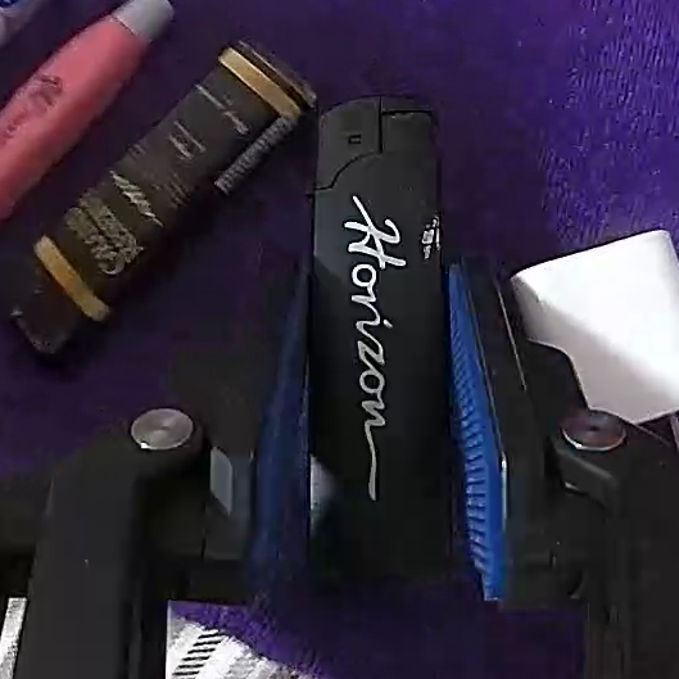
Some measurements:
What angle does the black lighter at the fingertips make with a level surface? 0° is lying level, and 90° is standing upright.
2°
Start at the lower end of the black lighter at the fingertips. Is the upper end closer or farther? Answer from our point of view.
Farther
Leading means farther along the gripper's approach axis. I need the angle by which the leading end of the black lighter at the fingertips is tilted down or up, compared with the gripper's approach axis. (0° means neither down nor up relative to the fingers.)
45° up
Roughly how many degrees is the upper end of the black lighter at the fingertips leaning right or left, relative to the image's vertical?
1° left
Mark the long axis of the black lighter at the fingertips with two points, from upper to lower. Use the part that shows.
x=370, y=98 and x=382, y=575
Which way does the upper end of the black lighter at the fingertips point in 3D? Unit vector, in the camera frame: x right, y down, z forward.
[-0.01, -0.98, 0.20]
